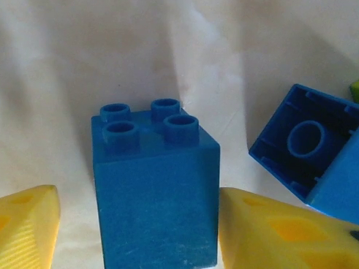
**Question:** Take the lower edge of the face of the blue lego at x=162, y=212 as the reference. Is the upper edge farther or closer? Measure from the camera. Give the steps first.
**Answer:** Normal (right, down, forward): [0.29, 0.36, -0.89]
Result: closer

